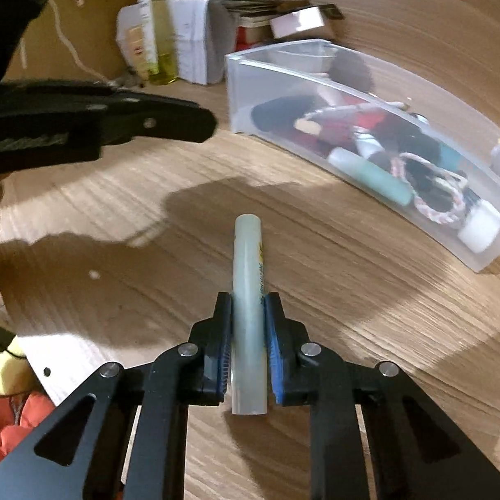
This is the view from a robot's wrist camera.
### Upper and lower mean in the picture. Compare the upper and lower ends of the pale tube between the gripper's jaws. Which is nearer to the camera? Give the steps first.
Ends: upper column 245, row 214; lower column 250, row 414
Axis, lower to upper (right, down, forward): x=-0.03, y=-0.84, z=0.54
Result: Lower

